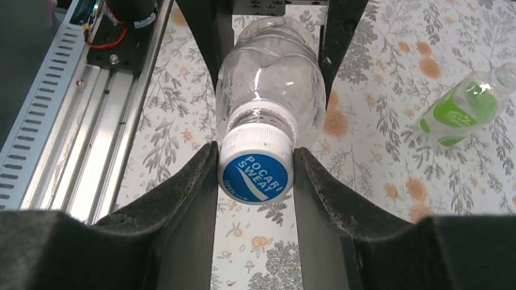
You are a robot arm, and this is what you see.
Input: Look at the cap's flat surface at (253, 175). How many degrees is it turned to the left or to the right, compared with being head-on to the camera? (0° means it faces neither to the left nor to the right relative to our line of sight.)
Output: right by 1°
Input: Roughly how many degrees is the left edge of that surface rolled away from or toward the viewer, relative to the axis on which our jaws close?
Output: toward by 2°
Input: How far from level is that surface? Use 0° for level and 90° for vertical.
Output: 58°
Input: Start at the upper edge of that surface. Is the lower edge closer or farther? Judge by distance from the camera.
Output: farther
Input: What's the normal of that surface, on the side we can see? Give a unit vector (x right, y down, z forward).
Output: x=0.02, y=0.57, z=-0.82
